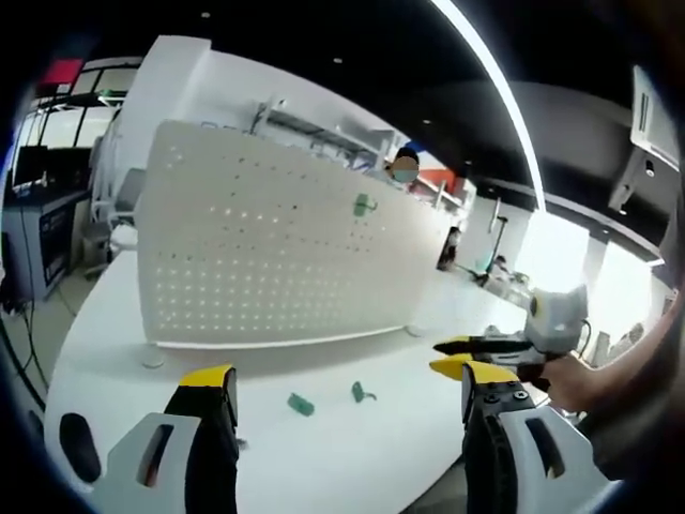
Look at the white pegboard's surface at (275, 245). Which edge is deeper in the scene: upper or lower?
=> Lower
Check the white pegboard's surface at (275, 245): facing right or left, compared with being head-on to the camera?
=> Right
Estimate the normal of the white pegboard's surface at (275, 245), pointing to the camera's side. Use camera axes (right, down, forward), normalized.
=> [0.53, 0.36, -0.77]
